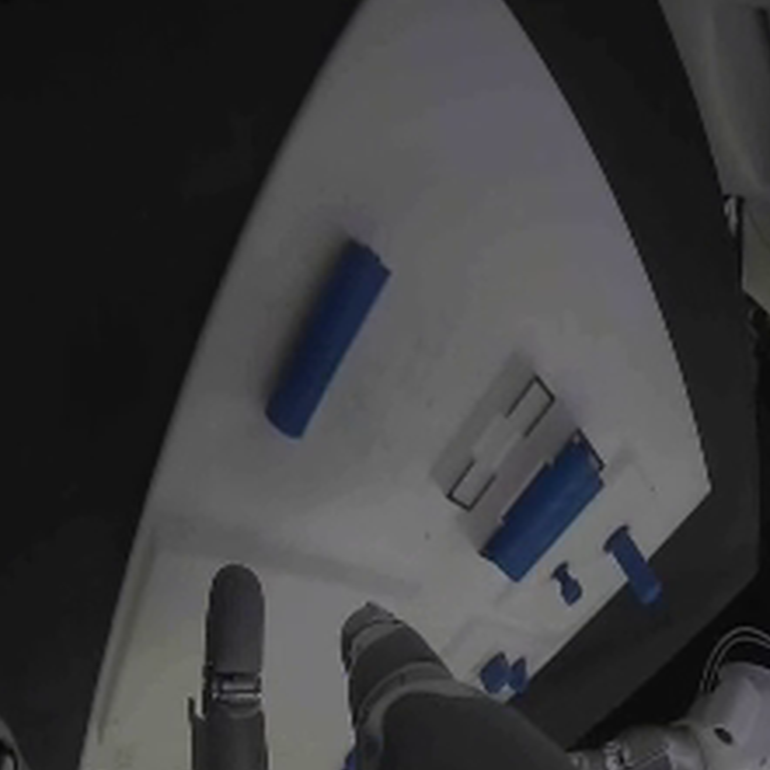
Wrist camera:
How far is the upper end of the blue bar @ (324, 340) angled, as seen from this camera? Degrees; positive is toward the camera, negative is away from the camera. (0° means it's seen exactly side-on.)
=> 10
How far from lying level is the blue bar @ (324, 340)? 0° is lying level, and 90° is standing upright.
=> 0°
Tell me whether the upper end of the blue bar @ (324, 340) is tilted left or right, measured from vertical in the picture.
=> right
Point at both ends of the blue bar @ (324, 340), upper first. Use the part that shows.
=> (373, 252) and (278, 428)
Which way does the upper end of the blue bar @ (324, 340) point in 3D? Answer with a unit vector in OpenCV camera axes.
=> (0.59, -0.79, -0.16)
